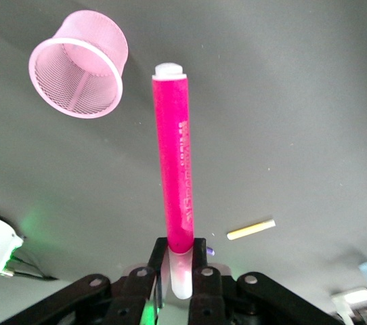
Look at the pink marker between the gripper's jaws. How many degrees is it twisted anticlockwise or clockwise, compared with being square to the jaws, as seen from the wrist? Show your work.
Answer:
Ends: lower (x=183, y=298); upper (x=168, y=63)
Axis, upper to lower (right, down, forward): (0.04, 0.90, 0.43)
Fingers: (0.06, -0.08, 1.00)
Result: 0 deg
